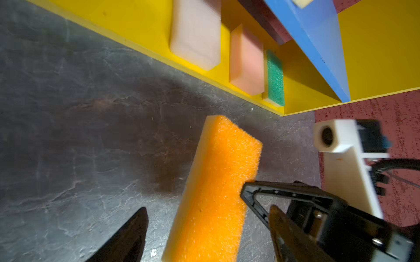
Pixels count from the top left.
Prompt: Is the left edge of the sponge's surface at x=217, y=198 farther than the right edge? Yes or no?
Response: no

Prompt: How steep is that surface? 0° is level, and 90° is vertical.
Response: 7°

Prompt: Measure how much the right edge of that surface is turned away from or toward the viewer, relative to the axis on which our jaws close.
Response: away from the viewer by 34°

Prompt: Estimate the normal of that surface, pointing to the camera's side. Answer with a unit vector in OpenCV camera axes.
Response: [0.58, -0.04, -0.81]

